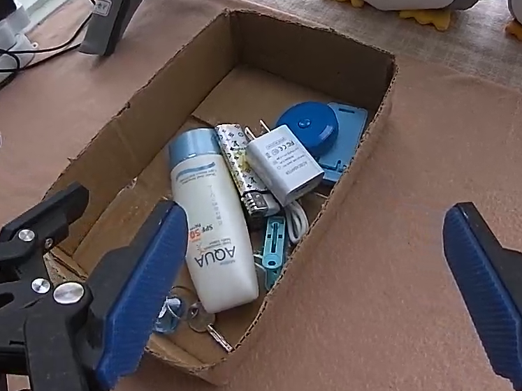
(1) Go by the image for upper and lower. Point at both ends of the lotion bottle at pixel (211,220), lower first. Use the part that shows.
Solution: (233,309) and (193,129)
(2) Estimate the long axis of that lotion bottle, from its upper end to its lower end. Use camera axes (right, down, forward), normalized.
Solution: [0.24, 0.83, -0.51]
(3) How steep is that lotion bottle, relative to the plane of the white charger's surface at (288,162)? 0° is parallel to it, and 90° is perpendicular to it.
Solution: 7°
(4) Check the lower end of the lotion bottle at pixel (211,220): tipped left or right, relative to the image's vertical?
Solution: Right
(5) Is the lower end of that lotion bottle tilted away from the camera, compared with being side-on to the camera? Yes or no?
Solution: No
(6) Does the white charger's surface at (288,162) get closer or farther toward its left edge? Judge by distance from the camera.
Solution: Closer
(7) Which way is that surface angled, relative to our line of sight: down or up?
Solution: Up
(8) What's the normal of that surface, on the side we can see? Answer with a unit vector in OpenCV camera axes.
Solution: [0.08, -0.44, -0.90]
